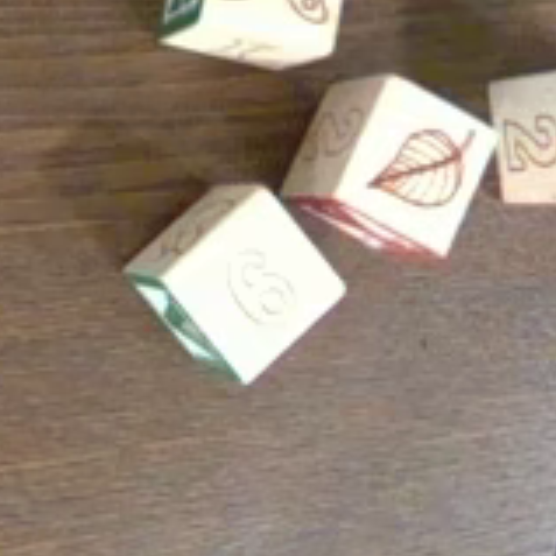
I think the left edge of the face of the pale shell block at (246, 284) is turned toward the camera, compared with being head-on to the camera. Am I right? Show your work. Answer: Normal (right, down, forward): (0.39, 0.05, -0.92)
Result: Yes
